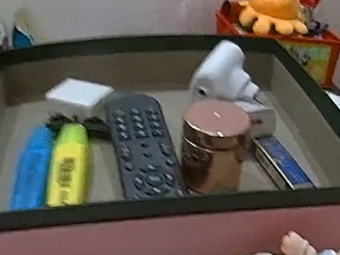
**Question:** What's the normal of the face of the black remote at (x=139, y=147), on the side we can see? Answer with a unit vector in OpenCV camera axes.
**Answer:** [0.08, -0.75, -0.65]

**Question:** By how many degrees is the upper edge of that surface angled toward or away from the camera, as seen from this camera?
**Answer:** 46° away

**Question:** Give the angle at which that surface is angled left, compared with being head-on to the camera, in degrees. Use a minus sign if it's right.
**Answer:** -2

